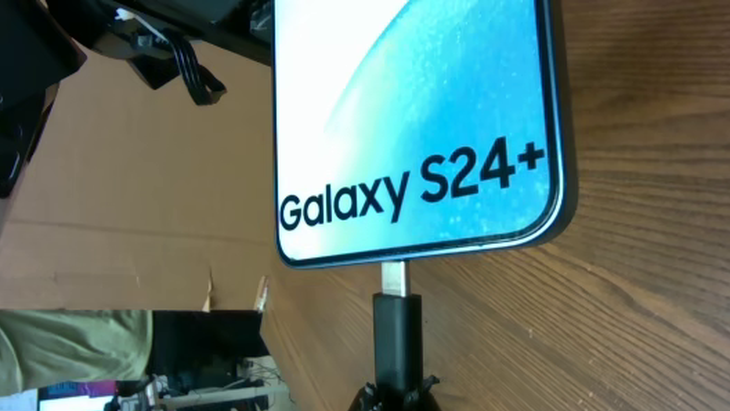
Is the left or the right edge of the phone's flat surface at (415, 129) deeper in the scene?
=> the left edge
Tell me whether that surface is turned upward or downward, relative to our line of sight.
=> upward
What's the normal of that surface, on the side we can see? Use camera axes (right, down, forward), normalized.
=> x=-0.68, y=-0.12, z=-0.72
